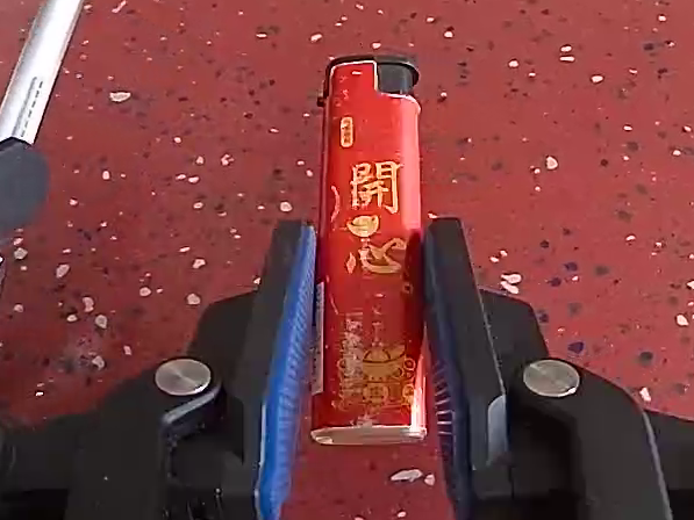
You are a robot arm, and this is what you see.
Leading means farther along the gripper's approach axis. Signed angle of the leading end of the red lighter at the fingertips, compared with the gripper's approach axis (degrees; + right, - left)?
2
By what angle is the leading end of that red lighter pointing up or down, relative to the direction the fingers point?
Up by 35 degrees
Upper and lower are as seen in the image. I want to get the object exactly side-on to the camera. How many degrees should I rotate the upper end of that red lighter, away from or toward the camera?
Turn it toward the camera by 27 degrees
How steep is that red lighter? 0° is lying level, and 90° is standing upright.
4 degrees
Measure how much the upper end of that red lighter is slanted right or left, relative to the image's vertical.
Right by 1 degree
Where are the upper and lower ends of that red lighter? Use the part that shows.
(376,57) and (367,444)
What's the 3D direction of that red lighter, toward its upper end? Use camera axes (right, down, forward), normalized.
(0.04, -0.91, 0.41)
